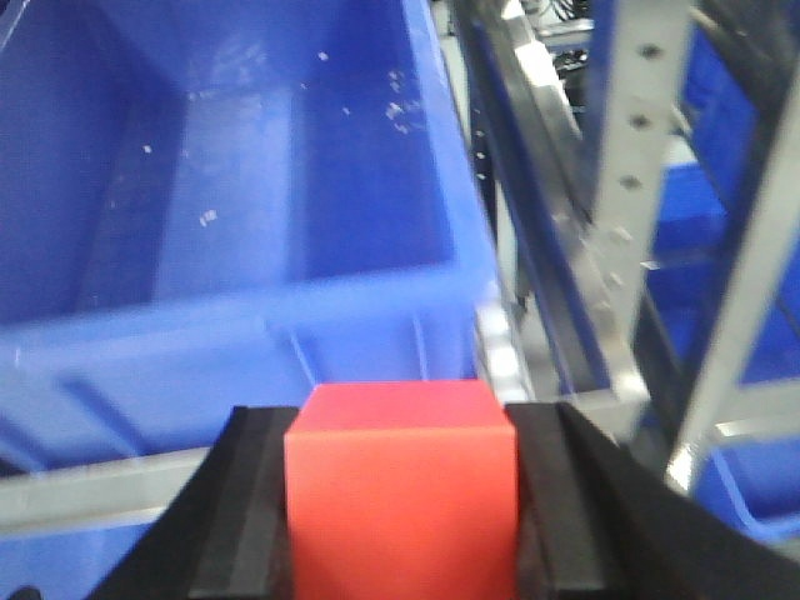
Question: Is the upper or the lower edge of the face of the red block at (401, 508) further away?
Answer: the lower edge

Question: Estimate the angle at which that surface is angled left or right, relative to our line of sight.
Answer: 4 deg right

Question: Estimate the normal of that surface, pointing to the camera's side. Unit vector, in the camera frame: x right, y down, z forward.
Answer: [0.06, 0.17, -0.98]

